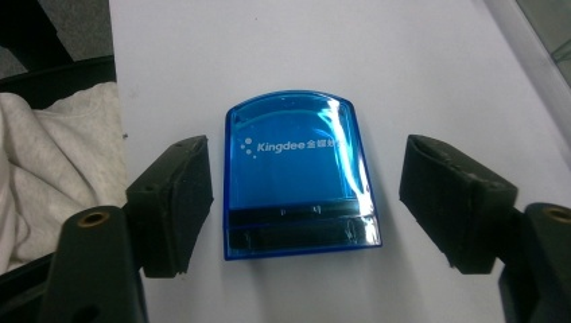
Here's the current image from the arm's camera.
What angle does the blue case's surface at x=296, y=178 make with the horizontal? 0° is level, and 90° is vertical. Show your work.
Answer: Normal (right, down, forward): [-0.03, -0.30, -0.95]
Up: [0.01, -0.30, -0.95]
Result: 2°
